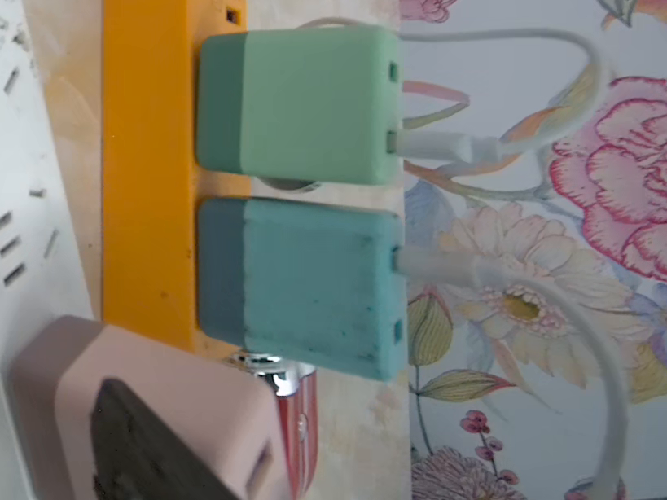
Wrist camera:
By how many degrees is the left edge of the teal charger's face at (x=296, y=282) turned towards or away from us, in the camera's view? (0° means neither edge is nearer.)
Away by 15°.
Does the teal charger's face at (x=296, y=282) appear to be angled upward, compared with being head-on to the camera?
No.
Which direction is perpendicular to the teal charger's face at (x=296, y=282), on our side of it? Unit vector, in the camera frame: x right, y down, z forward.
[-0.20, 0.15, -0.97]
